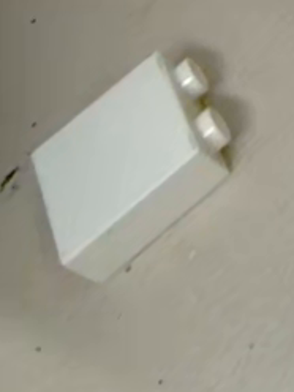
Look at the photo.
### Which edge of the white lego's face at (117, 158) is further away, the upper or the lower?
Upper

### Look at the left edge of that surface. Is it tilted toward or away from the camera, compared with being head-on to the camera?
Away

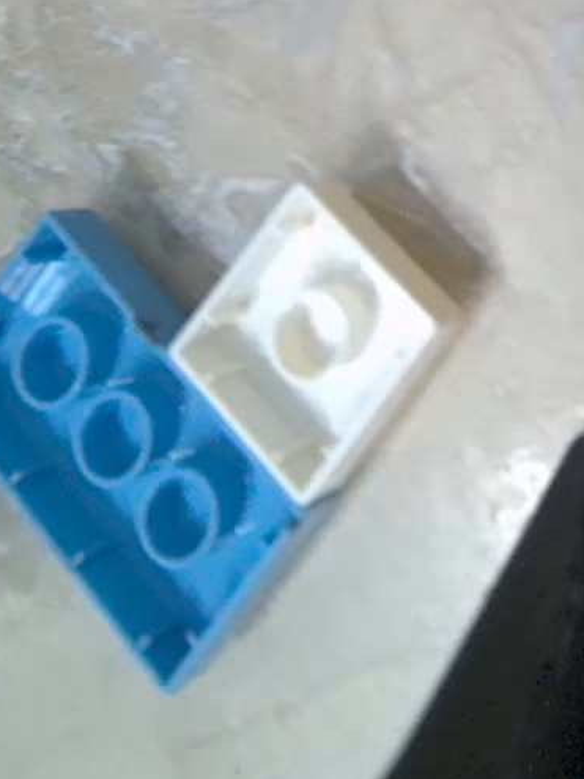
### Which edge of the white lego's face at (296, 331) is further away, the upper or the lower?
Lower

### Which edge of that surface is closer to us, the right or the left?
Right

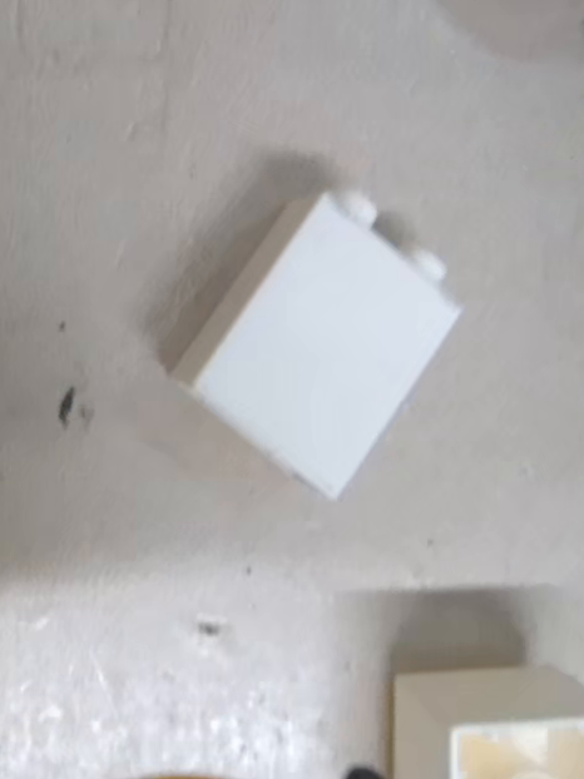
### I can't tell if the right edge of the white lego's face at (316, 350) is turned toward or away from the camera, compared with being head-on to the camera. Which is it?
Away

